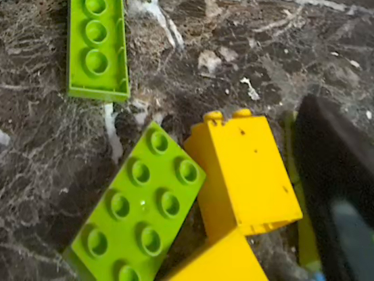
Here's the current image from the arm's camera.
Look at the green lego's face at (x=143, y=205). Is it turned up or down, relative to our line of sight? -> up
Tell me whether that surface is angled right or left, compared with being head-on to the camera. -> right
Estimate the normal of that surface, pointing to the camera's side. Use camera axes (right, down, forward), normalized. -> x=0.38, y=-0.30, z=-0.88
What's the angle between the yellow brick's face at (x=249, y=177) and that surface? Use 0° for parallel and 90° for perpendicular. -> 1 deg
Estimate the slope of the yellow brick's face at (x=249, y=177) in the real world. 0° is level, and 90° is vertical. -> 1 deg
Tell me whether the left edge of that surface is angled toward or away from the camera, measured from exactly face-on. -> toward
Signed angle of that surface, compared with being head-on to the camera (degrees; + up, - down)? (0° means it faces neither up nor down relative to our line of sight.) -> 18
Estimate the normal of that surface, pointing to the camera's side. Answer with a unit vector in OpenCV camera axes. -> x=0.38, y=-0.31, z=-0.87
